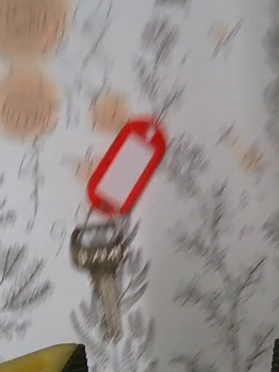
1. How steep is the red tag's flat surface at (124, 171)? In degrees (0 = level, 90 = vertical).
3°
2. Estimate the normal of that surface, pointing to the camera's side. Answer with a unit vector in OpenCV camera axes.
[0.15, -0.08, -0.99]
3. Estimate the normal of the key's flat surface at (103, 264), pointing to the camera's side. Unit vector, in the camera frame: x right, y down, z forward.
[0.10, -0.11, -0.99]
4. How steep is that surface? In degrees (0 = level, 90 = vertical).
0°
